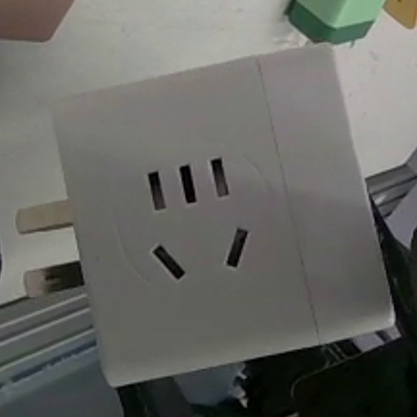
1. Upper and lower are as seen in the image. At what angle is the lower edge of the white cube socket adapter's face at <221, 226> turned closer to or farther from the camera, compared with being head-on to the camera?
Farther by 2°
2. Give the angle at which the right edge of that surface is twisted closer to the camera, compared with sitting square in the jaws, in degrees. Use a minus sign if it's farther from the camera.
1
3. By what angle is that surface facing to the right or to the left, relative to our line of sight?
Left by 2°
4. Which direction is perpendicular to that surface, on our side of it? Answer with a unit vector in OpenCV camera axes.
(-0.05, 0.01, -1.00)
